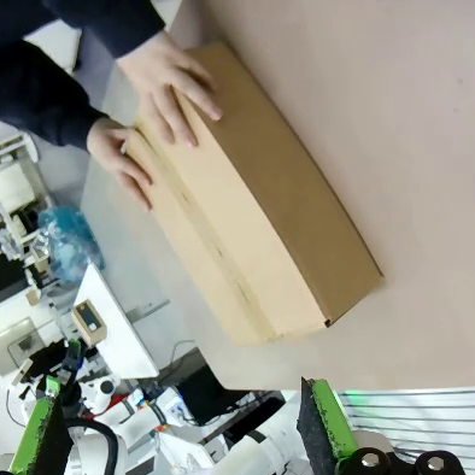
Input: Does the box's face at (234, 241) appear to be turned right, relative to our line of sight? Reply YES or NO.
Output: NO
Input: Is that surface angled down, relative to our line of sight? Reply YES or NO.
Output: YES
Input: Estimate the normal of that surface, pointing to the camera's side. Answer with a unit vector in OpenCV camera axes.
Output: [-0.75, 0.41, -0.52]
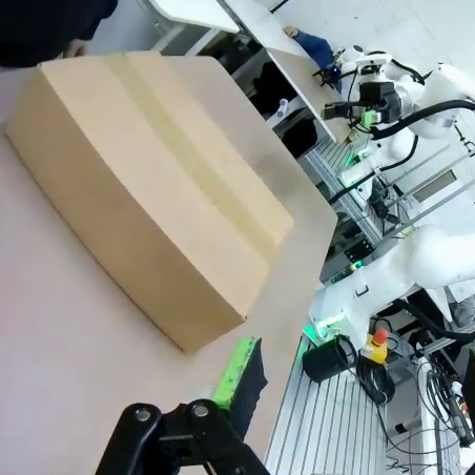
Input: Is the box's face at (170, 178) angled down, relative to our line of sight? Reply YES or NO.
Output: NO
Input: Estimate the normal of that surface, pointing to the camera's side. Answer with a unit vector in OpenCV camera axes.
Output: [0.68, -0.49, -0.54]
